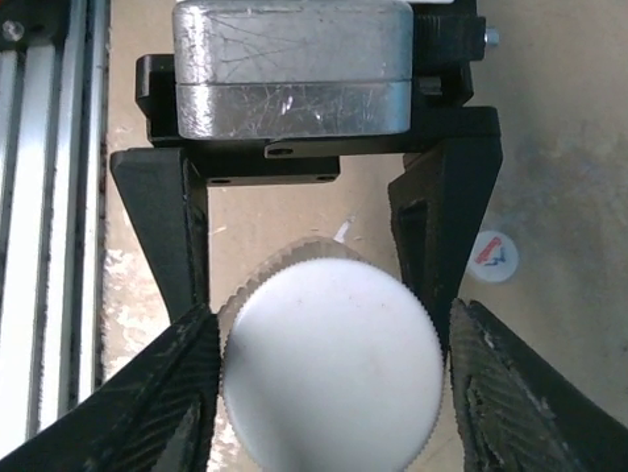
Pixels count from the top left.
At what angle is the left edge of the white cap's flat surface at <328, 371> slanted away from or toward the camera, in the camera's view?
3° toward the camera.
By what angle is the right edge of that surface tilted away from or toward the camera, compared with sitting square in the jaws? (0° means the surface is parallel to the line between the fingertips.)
4° away from the camera.
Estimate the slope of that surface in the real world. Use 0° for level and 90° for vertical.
9°.
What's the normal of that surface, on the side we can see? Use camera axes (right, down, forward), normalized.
(0.03, -0.08, -1.00)
